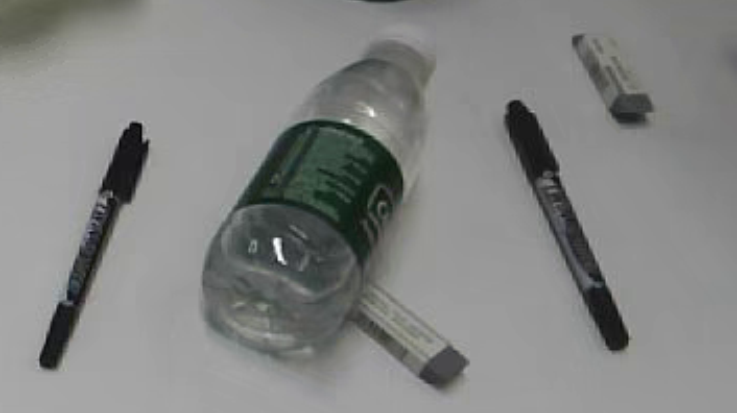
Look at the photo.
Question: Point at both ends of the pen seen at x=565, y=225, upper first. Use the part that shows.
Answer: x=510, y=102 and x=620, y=349

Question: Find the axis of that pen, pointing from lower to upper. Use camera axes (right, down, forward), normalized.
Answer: (-0.24, -0.75, 0.62)

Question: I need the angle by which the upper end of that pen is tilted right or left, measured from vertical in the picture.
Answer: 24 deg left.

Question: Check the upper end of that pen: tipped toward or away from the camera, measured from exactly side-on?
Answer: Away from the camera.

